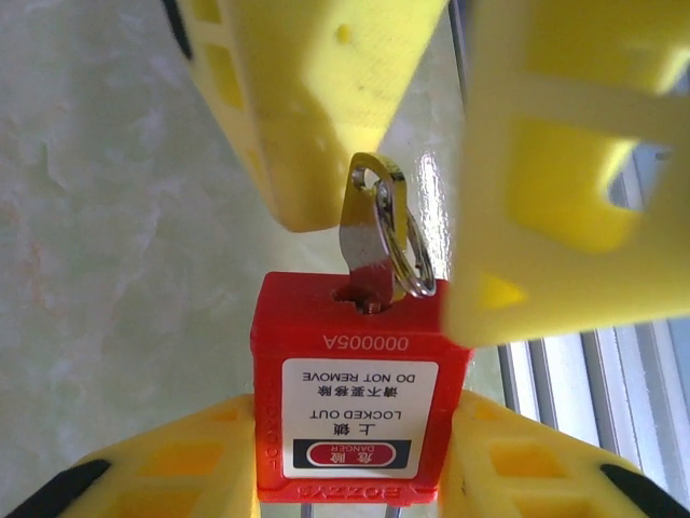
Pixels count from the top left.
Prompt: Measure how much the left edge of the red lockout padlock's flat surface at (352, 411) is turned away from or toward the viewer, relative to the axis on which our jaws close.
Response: 4 degrees toward

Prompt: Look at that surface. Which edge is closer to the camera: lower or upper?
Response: upper

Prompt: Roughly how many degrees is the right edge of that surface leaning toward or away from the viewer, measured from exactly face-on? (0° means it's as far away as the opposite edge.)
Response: 4 degrees away

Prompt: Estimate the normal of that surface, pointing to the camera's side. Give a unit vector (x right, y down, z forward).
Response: [0.04, 0.41, -0.91]

